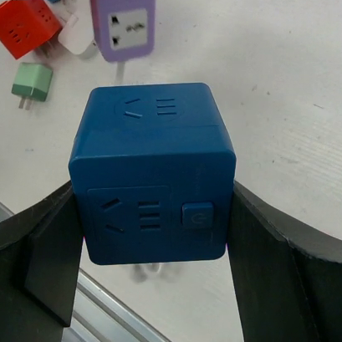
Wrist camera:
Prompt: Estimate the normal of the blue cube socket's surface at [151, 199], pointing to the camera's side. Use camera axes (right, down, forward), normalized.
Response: [0.06, 0.56, -0.83]

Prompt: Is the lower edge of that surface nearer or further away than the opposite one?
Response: further away

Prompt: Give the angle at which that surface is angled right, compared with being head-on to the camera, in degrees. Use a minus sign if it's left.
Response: 1

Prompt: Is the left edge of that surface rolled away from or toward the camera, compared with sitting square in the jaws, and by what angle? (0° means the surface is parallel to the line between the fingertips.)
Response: 2° toward

